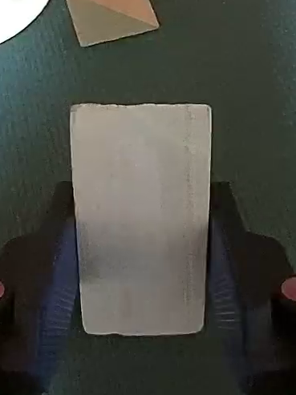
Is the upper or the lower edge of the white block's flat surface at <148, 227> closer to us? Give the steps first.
Normal (right, down, forward): [0.00, 0.30, -0.95]
Result: Upper.

